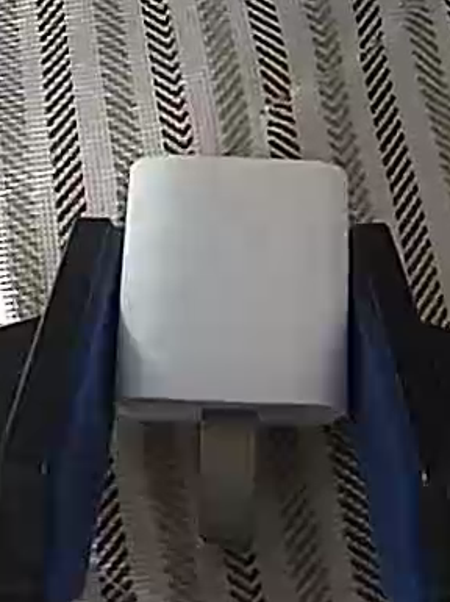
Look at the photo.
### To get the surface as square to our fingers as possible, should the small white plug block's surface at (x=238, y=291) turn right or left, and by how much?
turn it 2° left

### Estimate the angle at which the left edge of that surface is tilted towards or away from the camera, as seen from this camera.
3° towards

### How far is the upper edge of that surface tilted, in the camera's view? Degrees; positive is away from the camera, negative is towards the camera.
4

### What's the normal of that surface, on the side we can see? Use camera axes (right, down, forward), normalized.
x=0.03, y=-0.06, z=-1.00

